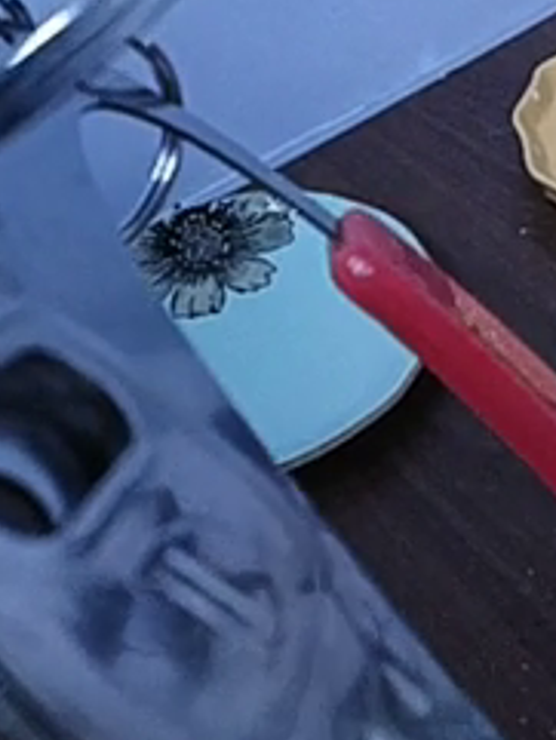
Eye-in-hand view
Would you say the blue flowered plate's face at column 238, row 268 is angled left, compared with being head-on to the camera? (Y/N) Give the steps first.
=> Normal (right, down, forward): x=-0.25, y=-0.61, z=-0.75
Result: Y
